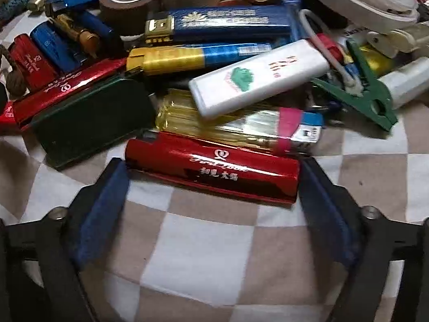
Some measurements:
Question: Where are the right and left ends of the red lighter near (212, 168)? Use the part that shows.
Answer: (298, 184) and (126, 145)

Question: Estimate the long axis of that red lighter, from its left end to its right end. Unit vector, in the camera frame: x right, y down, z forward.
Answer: [0.97, 0.22, -0.11]

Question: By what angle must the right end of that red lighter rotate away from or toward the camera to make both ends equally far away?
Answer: turn it away from the camera by 8 degrees

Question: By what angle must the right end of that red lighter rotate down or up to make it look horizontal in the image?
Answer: turn it up by 13 degrees

